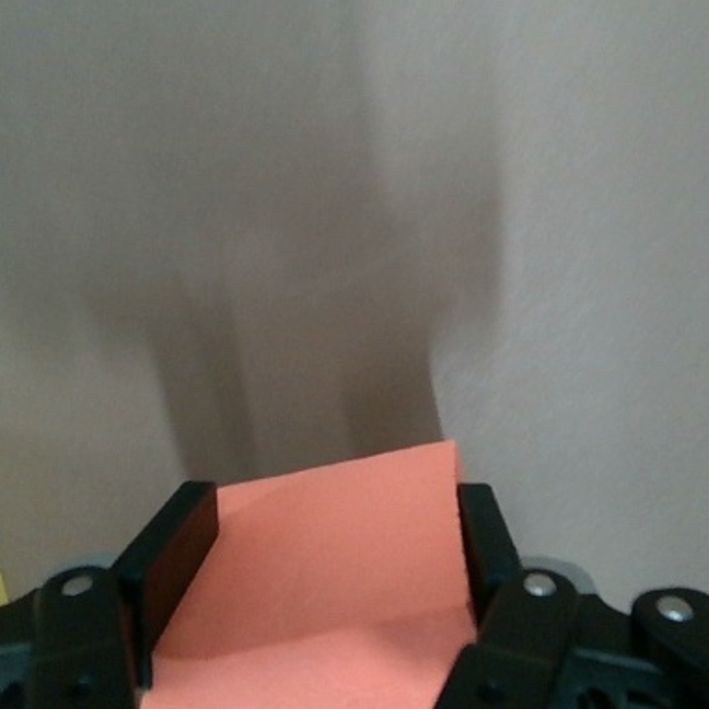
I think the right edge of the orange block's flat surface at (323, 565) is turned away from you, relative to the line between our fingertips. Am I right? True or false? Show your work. Normal (right, down, forward): x=-0.24, y=-0.91, z=-0.35
Line between the fingertips: x=1.00, y=-0.02, z=-0.04
Result: False
